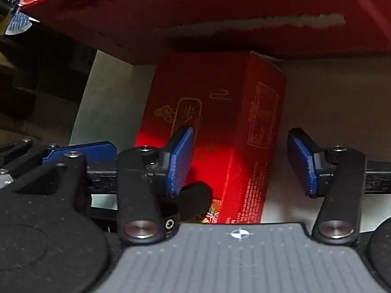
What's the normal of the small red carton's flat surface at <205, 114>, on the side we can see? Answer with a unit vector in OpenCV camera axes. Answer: (-0.66, -0.13, -0.74)
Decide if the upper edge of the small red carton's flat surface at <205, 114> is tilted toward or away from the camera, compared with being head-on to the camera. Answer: away
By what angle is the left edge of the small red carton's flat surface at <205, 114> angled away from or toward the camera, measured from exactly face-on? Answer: 40° away
